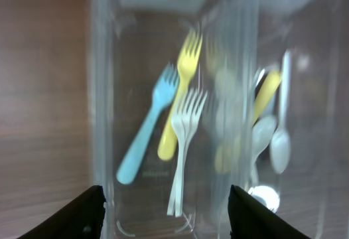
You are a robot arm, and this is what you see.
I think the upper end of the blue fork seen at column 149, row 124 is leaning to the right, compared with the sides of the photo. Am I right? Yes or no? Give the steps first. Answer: Ends: upper column 177, row 67; lower column 121, row 183
Result: Yes
